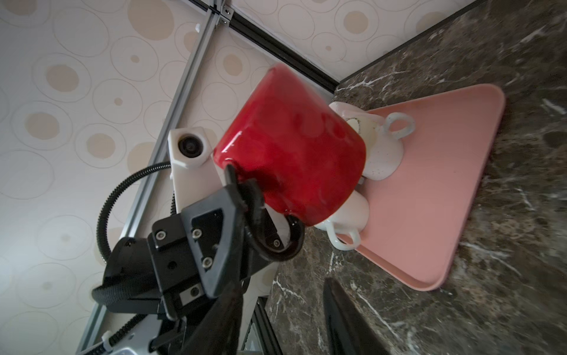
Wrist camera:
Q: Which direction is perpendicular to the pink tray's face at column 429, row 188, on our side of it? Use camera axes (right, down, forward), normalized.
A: [-0.88, -0.33, -0.35]
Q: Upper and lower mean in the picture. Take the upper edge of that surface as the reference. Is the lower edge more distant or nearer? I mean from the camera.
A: Nearer
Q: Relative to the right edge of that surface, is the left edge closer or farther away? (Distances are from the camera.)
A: Farther away
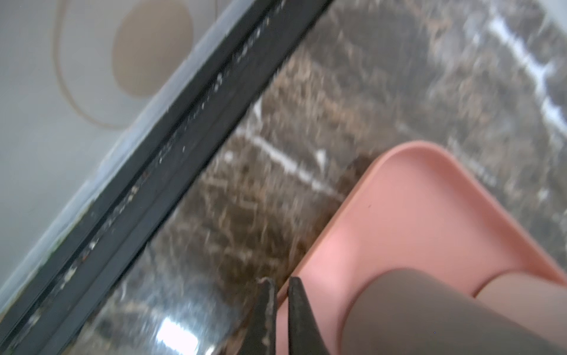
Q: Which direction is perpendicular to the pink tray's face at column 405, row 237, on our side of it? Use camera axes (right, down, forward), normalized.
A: [0.18, -0.02, -0.98]
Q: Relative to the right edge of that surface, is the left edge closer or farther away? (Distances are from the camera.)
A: Closer
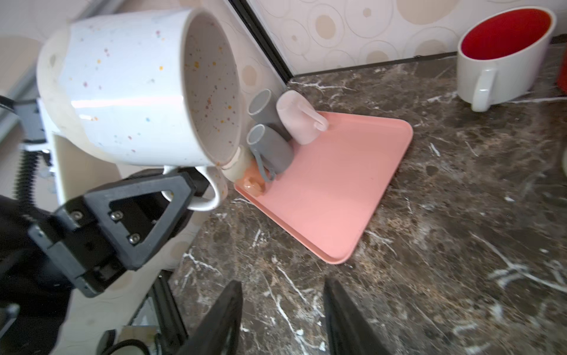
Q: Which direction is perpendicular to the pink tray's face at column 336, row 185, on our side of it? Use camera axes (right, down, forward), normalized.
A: [-0.57, -0.47, -0.68]
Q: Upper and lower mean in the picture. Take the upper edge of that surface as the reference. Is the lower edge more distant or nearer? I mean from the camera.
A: Nearer
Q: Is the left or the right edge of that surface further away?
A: The left edge
